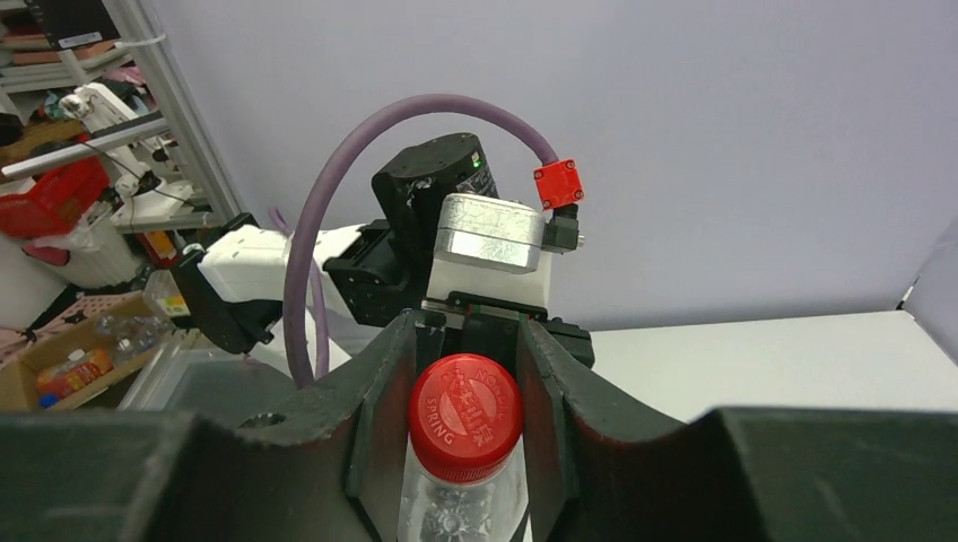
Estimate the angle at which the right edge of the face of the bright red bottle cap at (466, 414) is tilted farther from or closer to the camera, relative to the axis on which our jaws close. farther from the camera by 4 degrees
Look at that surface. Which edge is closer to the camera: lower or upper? the lower edge
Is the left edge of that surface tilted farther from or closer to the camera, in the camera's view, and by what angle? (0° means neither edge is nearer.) closer to the camera by 3 degrees
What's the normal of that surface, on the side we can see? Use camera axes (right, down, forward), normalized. (0.08, -0.56, -0.82)
